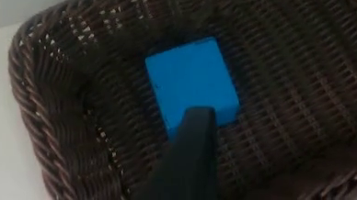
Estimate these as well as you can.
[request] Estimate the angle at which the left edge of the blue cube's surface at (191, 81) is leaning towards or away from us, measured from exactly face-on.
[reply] 0 degrees.
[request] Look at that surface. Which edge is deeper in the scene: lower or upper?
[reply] The upper edge.
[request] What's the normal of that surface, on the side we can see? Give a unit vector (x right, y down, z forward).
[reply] x=-0.03, y=-0.25, z=-0.97
